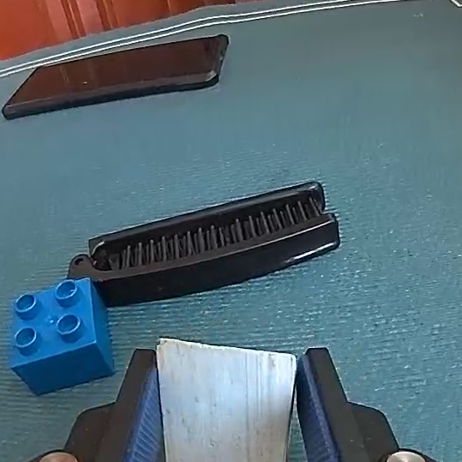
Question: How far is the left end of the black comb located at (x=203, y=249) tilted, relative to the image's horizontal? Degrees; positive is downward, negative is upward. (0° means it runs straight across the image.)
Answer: 16

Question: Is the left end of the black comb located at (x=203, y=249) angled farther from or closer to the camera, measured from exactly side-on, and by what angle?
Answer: 5 degrees farther from the camera

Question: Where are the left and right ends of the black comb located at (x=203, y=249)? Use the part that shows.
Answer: (x=71, y=286) and (x=334, y=212)

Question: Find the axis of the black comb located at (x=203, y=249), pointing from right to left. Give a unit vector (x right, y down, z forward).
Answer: x=-0.96, y=0.27, z=0.02

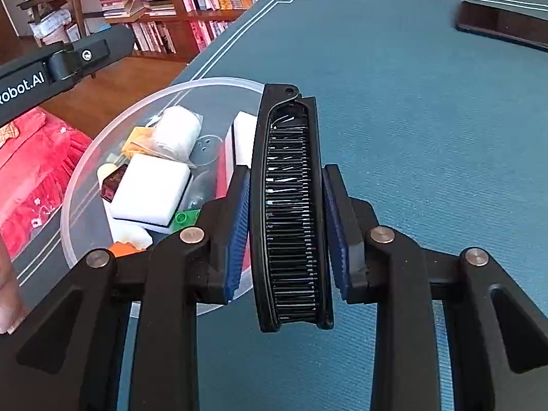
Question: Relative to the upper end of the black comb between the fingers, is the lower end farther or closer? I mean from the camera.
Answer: closer

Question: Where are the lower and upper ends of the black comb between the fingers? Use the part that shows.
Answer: (x=293, y=331) and (x=285, y=84)

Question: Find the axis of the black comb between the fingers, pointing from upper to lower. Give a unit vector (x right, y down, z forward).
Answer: x=0.01, y=0.94, z=-0.34

